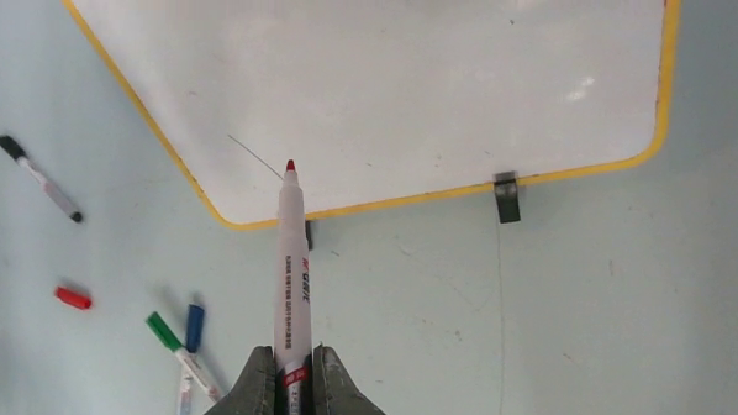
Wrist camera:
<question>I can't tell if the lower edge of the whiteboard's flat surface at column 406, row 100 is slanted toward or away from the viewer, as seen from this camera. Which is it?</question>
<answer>away from the viewer</answer>
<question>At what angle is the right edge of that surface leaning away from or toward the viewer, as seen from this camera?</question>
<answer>5° toward the viewer</answer>
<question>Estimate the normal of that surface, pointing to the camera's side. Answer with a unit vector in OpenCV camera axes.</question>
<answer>[-0.12, 0.68, -0.73]</answer>
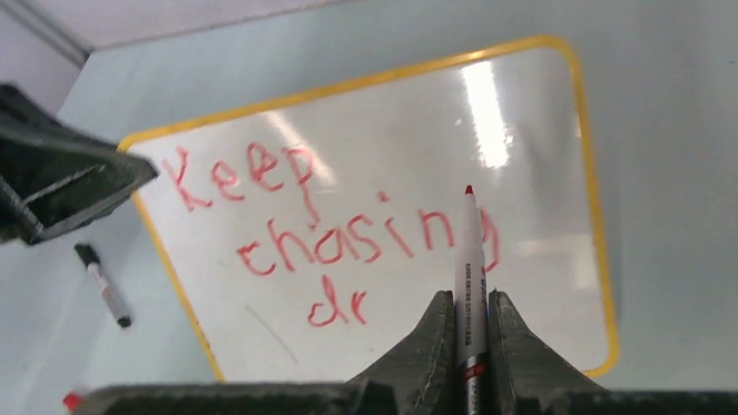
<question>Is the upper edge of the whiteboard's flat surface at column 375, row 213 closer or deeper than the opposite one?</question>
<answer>closer</answer>
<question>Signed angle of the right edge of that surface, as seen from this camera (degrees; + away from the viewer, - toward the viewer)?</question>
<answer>-19</answer>
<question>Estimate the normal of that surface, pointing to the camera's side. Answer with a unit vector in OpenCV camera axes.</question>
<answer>[-0.32, 0.33, -0.89]</answer>
